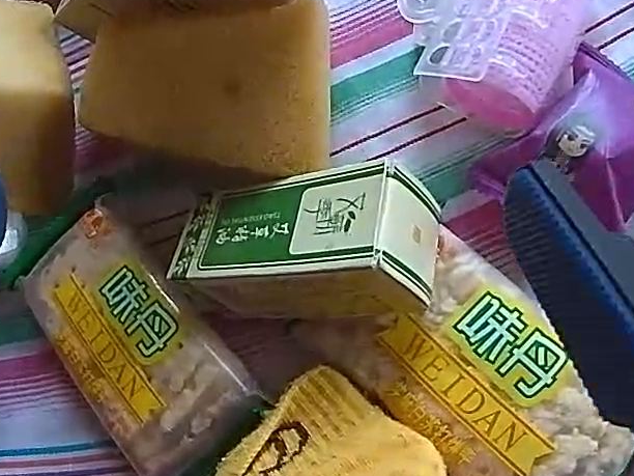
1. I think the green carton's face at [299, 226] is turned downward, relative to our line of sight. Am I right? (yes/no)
No.
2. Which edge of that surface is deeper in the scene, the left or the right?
Left.
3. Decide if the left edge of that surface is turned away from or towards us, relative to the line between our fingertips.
Away.
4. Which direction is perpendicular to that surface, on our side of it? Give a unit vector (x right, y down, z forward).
[-0.56, -0.42, -0.72]
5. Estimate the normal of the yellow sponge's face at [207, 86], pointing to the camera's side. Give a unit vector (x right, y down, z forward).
[-0.19, -0.03, -0.98]
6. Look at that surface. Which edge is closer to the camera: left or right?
Right.
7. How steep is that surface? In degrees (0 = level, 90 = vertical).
11 degrees.
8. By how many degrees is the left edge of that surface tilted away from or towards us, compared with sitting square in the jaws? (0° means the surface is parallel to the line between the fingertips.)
17 degrees away.
